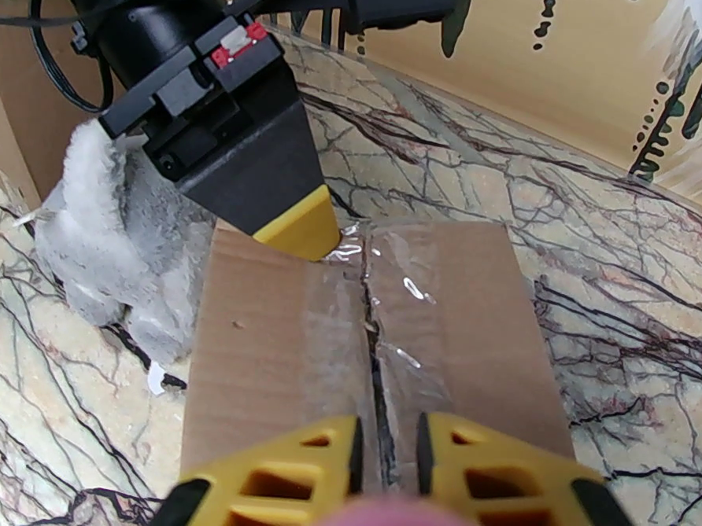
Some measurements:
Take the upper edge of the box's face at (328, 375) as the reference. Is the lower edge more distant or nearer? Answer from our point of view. nearer
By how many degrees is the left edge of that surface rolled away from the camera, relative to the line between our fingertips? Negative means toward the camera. -4
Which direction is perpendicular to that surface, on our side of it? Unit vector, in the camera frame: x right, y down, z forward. x=0.01, y=-0.63, z=-0.78
